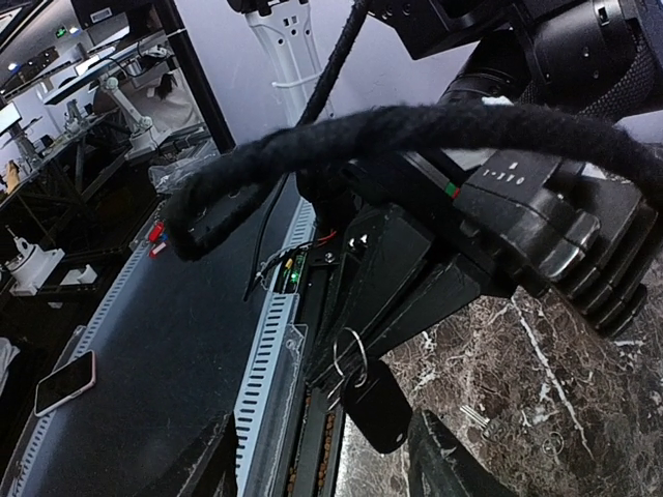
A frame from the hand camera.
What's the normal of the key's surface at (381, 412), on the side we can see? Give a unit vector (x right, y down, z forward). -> [0.49, -0.01, -0.87]
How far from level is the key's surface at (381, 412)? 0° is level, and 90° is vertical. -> 63 deg
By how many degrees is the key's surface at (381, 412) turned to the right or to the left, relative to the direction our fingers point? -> 31 deg right
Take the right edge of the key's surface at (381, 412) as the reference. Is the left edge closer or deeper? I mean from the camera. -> closer
